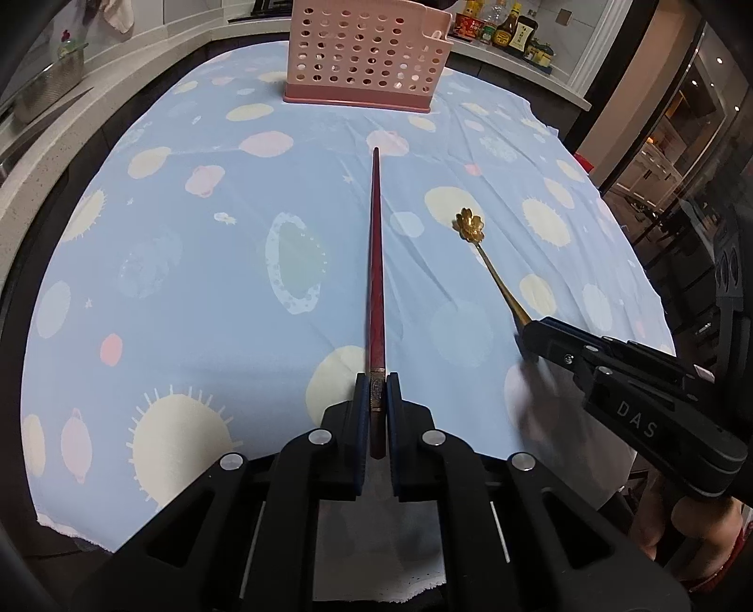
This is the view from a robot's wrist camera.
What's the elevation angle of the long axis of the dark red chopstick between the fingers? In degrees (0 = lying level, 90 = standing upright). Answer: 3°
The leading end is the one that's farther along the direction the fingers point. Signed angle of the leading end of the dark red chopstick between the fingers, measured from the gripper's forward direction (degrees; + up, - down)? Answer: 44
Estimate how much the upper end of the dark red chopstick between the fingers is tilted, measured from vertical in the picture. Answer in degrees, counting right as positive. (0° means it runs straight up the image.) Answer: 0
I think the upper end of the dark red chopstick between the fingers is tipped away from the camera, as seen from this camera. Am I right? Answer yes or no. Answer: Yes
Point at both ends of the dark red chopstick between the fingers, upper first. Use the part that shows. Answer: (375, 148) and (377, 458)
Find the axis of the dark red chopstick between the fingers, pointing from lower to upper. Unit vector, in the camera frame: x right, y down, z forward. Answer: x=-0.01, y=-0.86, z=0.51
